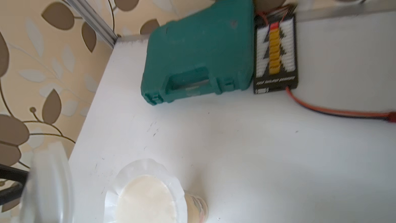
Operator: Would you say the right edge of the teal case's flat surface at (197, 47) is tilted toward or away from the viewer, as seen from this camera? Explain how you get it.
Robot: Normal (right, down, forward): (-0.32, -0.40, -0.86)
Result: toward
